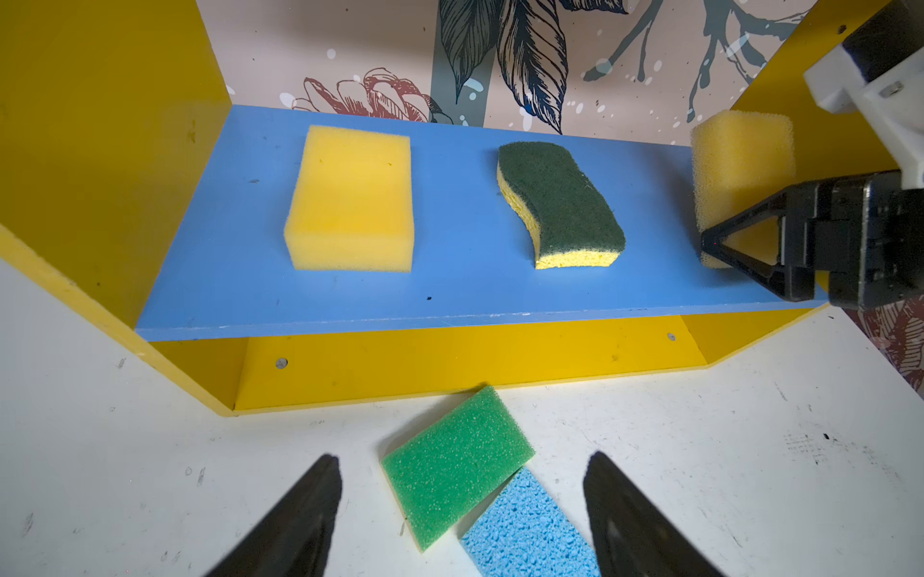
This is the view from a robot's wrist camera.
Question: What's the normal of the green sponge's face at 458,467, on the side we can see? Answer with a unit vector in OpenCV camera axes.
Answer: x=0.19, y=-0.55, z=-0.81

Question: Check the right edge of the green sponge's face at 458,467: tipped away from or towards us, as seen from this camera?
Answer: Away.

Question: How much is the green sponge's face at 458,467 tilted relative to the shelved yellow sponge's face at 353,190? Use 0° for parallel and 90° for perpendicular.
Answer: 0 deg.

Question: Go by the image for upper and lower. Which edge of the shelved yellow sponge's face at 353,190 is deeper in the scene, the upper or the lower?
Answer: Upper.

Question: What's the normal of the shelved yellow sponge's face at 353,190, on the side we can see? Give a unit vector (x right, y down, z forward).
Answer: x=0.19, y=-0.55, z=-0.81

